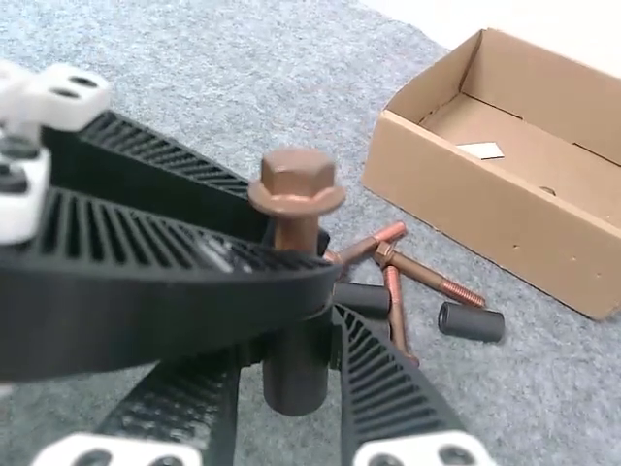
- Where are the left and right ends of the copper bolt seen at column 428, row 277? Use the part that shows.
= column 376, row 249 and column 484, row 306
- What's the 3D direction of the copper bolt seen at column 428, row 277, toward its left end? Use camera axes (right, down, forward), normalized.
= x=-0.88, y=-0.46, z=0.13
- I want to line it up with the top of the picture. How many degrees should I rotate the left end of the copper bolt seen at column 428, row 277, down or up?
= turn it 28° down
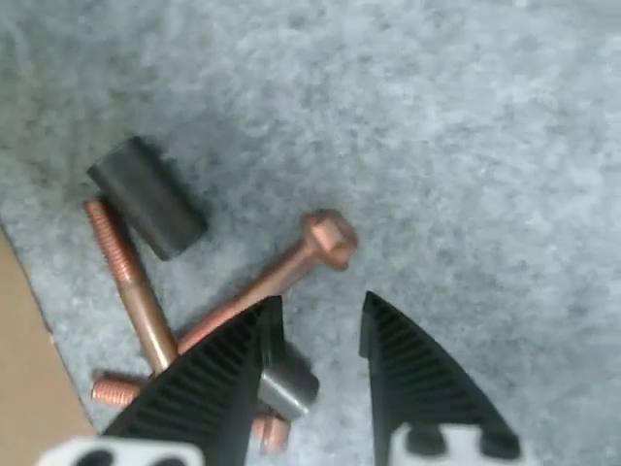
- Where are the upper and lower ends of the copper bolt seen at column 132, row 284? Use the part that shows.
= column 94, row 198 and column 168, row 367
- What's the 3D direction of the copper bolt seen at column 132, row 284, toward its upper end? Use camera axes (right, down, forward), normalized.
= x=-0.28, y=-0.92, z=-0.28
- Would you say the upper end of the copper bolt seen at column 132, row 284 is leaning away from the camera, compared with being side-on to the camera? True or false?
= false
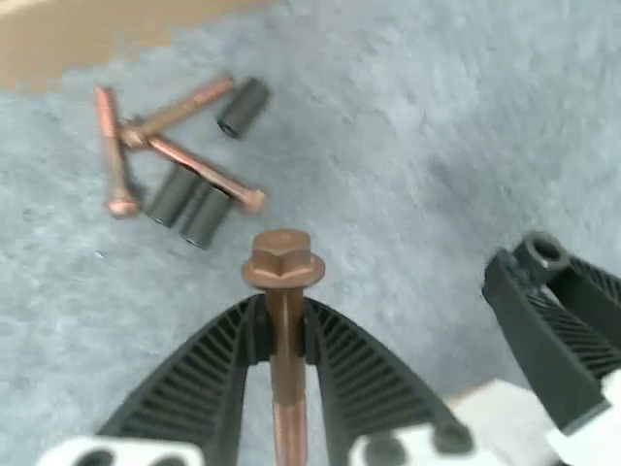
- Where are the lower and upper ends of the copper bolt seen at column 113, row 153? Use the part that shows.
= column 124, row 217 and column 101, row 85
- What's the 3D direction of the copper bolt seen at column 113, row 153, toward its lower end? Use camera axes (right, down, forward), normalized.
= x=0.22, y=0.97, z=-0.13
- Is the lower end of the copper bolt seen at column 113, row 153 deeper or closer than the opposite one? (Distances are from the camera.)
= closer
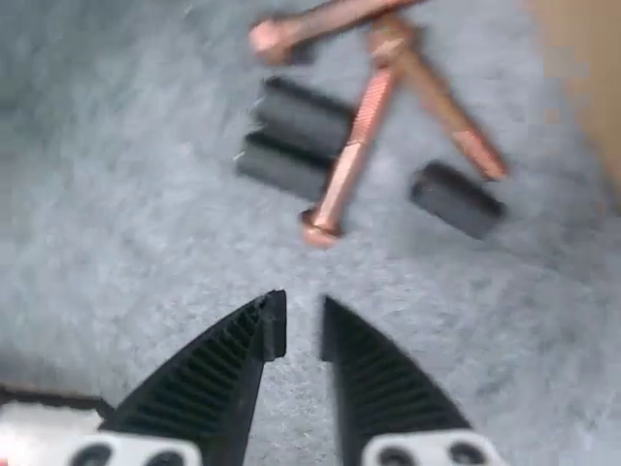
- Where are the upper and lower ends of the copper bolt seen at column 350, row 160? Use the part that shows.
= column 389, row 68 and column 315, row 246
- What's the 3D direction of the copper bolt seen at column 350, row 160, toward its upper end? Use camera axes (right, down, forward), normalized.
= x=0.35, y=-0.87, z=-0.36
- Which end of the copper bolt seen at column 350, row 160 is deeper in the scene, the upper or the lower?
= lower
